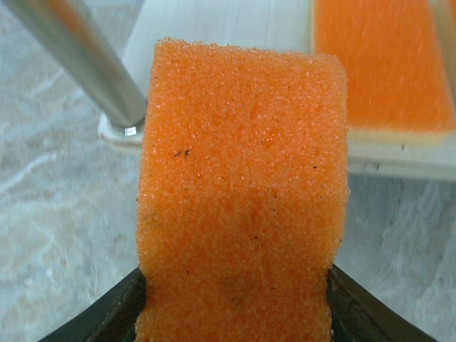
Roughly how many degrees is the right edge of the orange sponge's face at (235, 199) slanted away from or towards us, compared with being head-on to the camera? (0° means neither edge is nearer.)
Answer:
away from us by 3°
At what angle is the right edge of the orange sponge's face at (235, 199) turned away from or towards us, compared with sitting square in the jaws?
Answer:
away from us by 3°
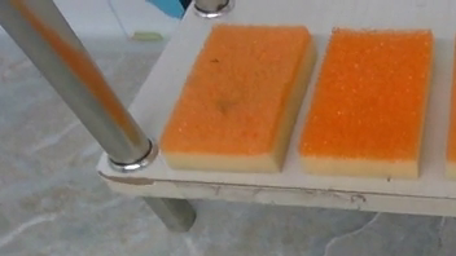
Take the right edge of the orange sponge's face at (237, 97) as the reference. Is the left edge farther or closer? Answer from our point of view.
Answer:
farther
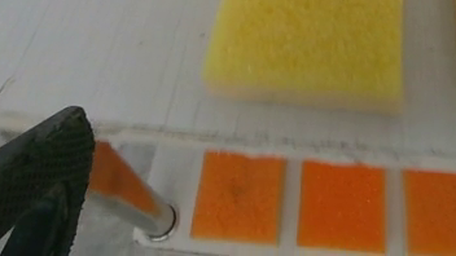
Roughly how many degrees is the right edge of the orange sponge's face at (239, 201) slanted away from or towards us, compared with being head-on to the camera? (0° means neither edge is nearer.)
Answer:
towards us by 7°
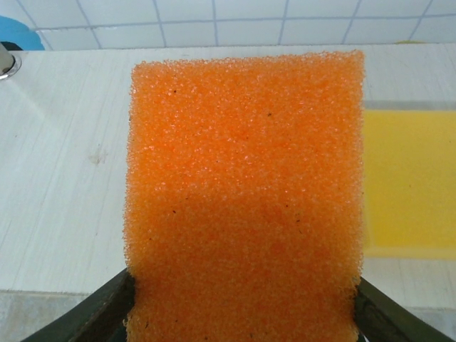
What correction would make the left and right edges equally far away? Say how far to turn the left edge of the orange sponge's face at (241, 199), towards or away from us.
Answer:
turn it towards us by 7°
